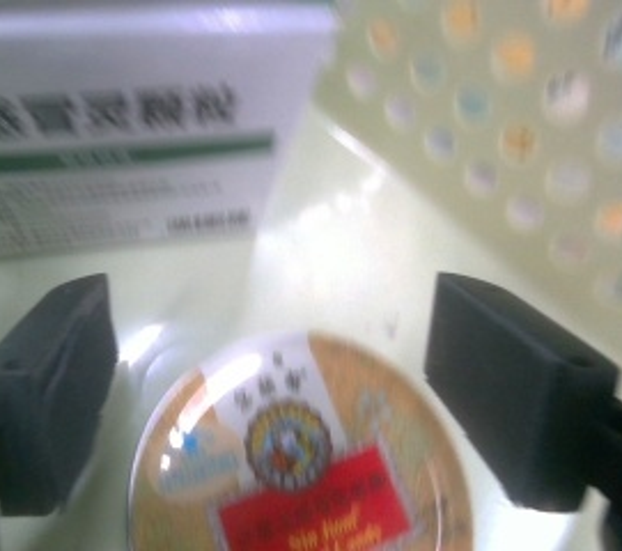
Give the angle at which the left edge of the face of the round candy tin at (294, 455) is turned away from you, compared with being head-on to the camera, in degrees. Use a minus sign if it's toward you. -15
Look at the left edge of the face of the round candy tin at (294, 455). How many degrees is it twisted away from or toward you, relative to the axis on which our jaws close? Toward me by 8 degrees
